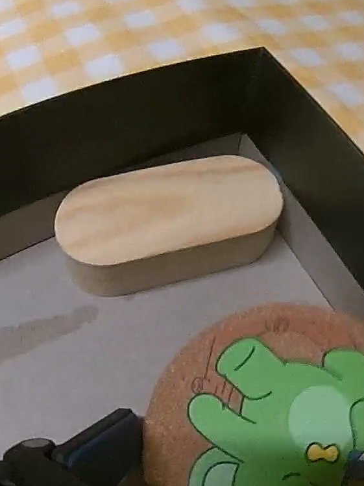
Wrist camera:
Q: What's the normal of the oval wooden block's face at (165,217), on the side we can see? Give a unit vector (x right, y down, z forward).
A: [0.07, -0.48, -0.88]
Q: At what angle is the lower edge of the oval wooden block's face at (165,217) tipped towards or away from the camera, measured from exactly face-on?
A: towards by 31°
